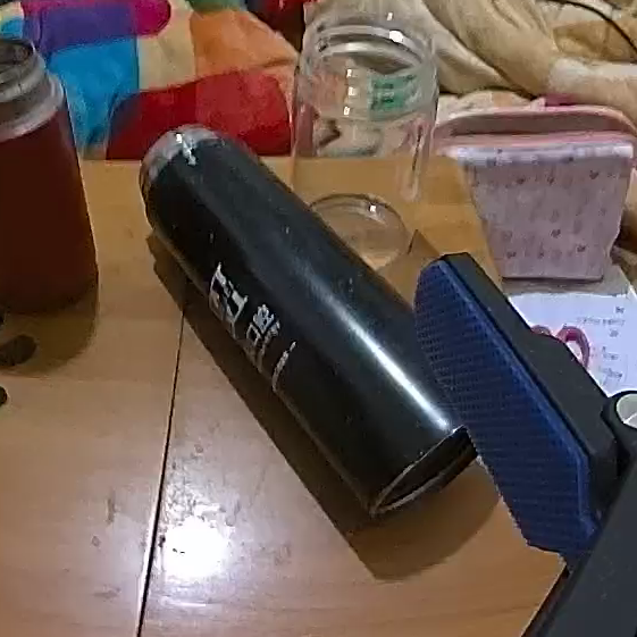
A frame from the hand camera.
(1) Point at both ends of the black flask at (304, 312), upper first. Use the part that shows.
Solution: (170, 130) and (434, 490)
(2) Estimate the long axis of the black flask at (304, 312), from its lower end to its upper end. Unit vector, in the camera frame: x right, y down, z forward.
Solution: [-0.52, -0.70, 0.49]
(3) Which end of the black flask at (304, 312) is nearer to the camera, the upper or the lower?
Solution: lower
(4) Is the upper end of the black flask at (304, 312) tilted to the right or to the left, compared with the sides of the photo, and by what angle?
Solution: left by 36 deg
